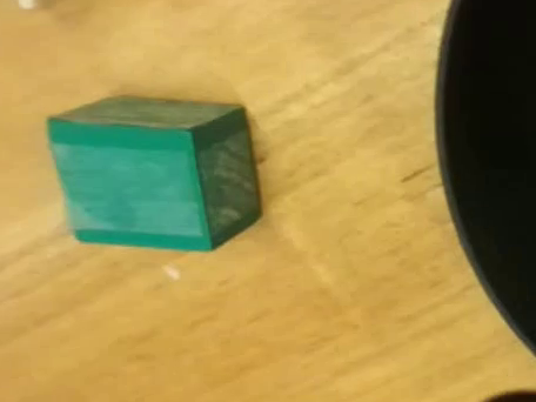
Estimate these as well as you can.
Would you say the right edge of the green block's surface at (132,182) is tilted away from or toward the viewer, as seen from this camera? Toward the viewer.
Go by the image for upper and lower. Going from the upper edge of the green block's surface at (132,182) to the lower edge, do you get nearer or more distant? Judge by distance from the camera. More distant.
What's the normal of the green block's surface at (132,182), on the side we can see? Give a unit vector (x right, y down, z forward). (-0.46, 0.36, -0.81)
